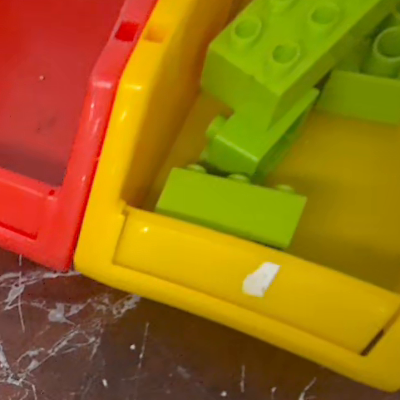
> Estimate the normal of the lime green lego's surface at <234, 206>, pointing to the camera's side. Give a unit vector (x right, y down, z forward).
(0.15, -0.47, -0.87)
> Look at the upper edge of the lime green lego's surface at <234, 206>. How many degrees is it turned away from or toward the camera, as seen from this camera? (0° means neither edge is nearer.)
away by 28°
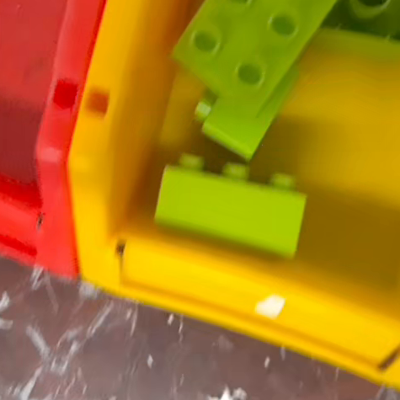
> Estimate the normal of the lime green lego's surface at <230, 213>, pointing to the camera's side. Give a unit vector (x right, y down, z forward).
(-0.03, 0.05, -1.00)
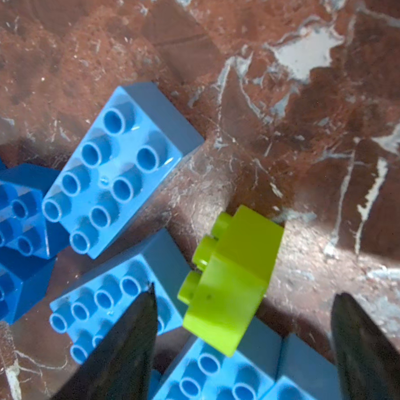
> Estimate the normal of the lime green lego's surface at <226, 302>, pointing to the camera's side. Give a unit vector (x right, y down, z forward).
(-0.37, 0.39, -0.84)
